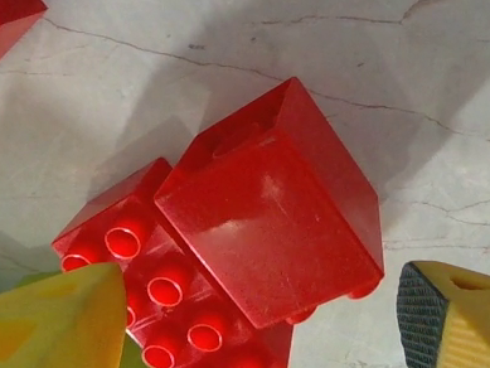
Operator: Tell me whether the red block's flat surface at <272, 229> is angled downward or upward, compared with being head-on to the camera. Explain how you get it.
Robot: Normal (right, down, forward): (-0.18, 0.50, -0.85)
Result: down
